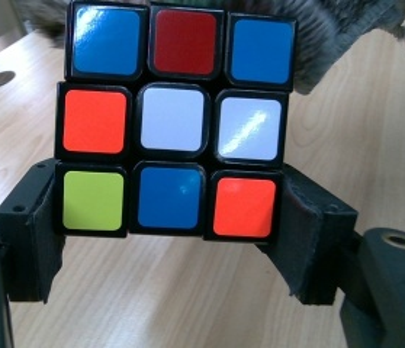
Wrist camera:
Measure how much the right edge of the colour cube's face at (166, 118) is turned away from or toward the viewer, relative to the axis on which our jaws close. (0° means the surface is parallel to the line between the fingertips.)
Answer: Toward the viewer by 1°
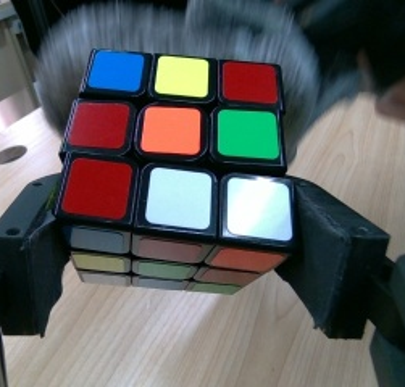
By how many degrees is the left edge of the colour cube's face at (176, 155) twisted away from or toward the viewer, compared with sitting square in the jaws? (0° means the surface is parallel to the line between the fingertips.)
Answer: Away from the viewer by 1°
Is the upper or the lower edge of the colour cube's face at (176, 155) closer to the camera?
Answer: The lower edge
